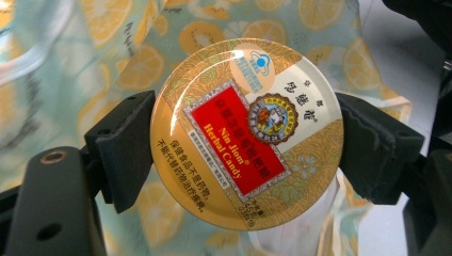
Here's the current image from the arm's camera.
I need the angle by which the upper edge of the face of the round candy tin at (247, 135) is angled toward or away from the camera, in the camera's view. 5° toward the camera.
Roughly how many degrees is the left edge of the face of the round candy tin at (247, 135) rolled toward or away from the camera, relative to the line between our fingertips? 2° away from the camera.
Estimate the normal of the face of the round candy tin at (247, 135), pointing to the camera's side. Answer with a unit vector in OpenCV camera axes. [-0.04, 0.05, -1.00]
